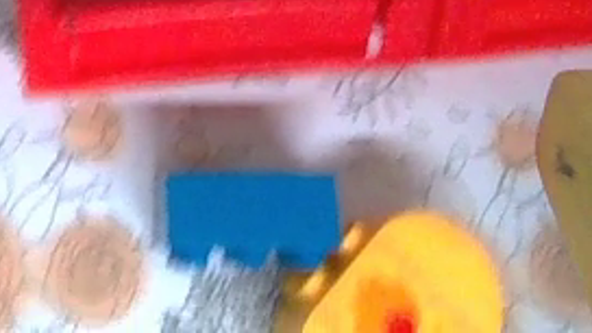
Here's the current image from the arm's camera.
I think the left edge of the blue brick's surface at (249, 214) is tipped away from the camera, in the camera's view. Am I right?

No.

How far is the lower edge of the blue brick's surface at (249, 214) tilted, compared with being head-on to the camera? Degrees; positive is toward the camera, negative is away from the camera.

1

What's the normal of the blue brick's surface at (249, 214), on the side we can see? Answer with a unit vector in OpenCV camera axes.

(0.26, -0.06, -0.96)

